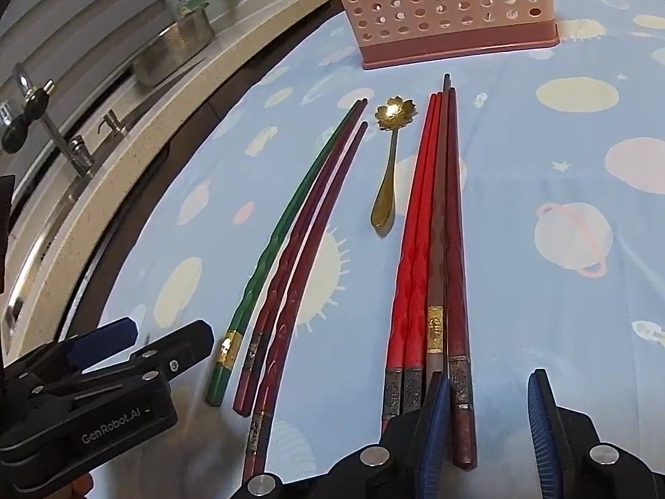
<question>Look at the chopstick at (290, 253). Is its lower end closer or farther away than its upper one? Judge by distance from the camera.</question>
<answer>closer</answer>
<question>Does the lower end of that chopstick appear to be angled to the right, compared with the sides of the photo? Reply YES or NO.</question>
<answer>NO</answer>
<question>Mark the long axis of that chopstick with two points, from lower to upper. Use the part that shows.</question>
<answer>(241, 415) and (364, 99)</answer>
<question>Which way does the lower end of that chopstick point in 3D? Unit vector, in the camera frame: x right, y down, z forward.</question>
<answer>(-0.27, 0.80, -0.53)</answer>
